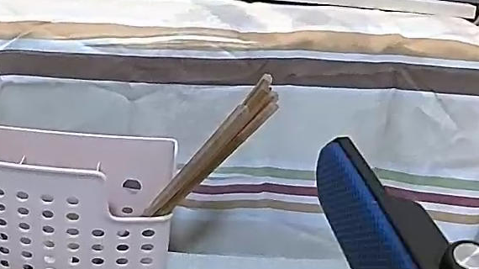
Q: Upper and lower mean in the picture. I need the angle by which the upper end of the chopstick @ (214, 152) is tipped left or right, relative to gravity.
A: 31 deg right
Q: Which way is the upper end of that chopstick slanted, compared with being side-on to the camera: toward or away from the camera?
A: toward
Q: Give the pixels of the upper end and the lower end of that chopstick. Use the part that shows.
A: (278, 83) and (148, 218)
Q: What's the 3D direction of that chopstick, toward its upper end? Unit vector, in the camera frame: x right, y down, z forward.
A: (0.57, -0.60, -0.55)
